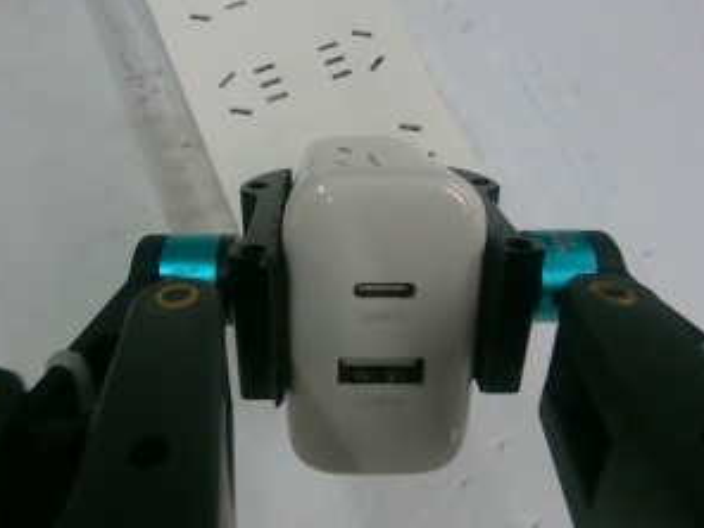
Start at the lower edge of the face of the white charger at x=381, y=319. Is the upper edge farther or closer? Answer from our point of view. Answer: Closer.
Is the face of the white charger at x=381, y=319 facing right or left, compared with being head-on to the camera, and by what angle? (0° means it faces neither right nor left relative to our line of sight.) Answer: 6 degrees right.
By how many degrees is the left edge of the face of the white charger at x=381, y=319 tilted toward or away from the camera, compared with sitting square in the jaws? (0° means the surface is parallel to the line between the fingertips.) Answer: 1 degree away from the camera.
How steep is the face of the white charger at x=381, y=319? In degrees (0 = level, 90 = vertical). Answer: 34 degrees.
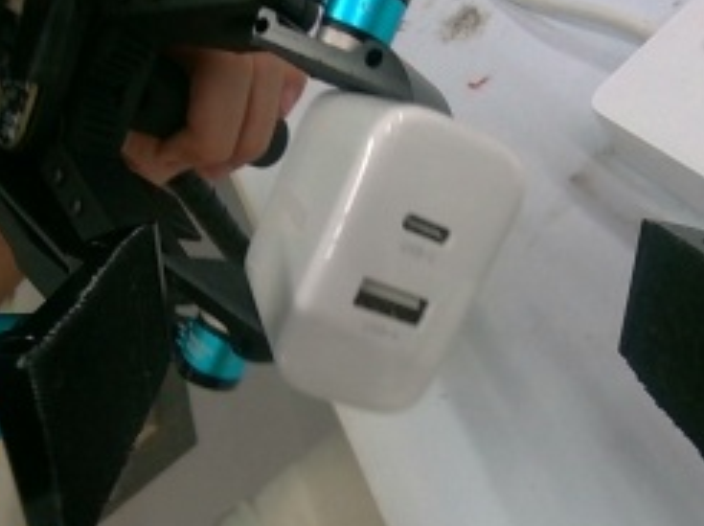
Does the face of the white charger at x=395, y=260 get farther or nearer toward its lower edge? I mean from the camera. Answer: Farther.
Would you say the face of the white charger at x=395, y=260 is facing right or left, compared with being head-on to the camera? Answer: Right.
